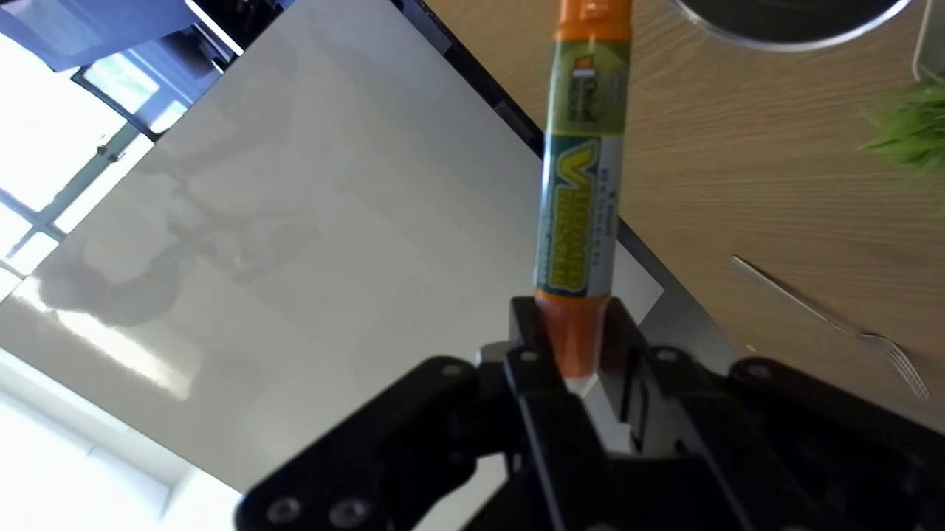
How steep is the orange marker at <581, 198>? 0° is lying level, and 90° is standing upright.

48°

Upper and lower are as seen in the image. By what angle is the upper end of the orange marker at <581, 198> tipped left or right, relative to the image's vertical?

right by 6°

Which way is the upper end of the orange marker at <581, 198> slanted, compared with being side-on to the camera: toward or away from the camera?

toward the camera

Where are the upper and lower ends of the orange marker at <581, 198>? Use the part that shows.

<601, 0> and <562, 378>

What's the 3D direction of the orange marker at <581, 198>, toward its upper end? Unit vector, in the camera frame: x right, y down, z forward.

x=0.05, y=-0.96, z=-0.26

